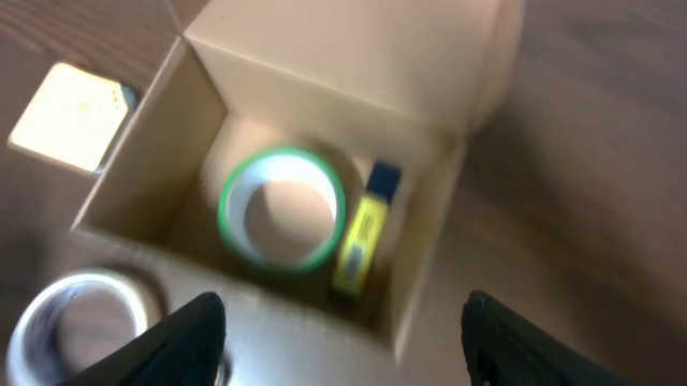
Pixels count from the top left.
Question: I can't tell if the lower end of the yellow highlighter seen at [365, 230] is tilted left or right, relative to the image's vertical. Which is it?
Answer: Left

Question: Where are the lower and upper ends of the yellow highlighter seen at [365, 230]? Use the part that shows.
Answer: [343, 298] and [387, 164]

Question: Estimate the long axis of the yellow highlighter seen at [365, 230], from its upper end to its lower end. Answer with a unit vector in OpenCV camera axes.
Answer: [-0.32, 0.93, -0.20]

